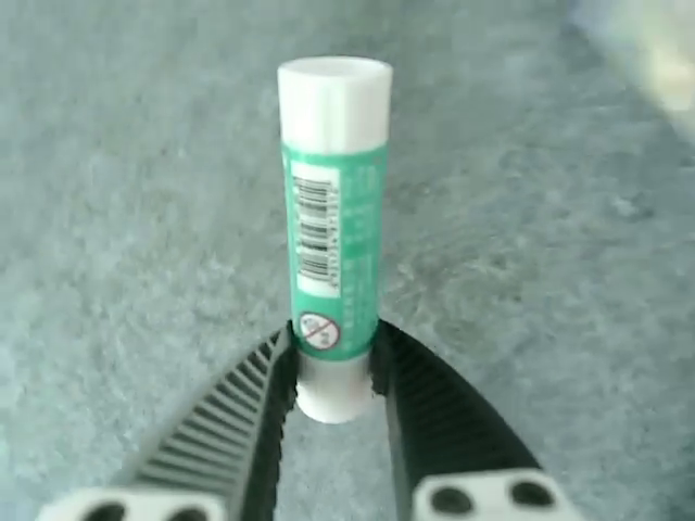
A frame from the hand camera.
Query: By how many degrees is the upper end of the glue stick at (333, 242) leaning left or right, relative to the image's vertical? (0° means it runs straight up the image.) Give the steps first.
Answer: Ends: upper (335, 57); lower (331, 422)
Result: 1° right
